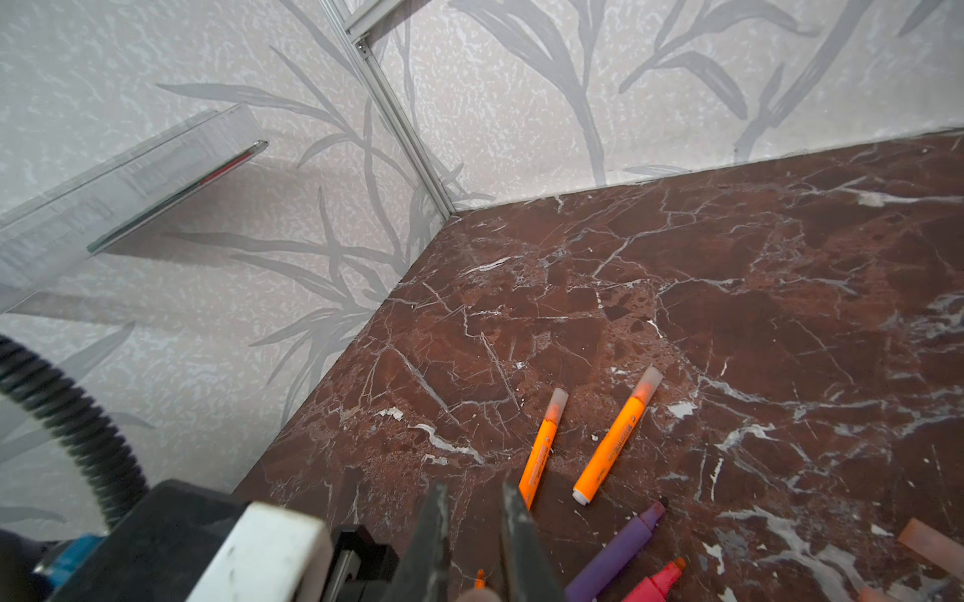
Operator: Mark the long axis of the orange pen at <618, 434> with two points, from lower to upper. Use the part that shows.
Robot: <578, 502> and <657, 369>
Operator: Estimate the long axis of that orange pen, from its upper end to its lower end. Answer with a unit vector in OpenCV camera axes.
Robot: [-0.64, 0.68, -0.36]
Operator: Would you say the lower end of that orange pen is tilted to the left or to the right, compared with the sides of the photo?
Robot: Left
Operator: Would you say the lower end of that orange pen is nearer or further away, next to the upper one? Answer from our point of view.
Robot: Nearer
